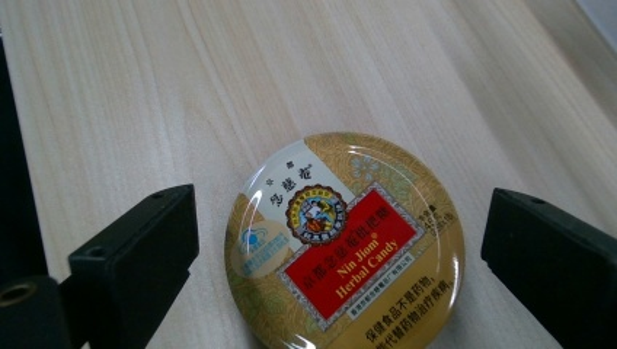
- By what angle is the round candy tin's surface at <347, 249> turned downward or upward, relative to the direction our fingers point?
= 33° up
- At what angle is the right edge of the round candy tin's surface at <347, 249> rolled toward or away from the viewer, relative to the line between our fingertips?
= 2° toward
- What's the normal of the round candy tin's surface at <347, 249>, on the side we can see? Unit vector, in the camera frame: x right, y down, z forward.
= (-0.03, -0.25, -0.97)
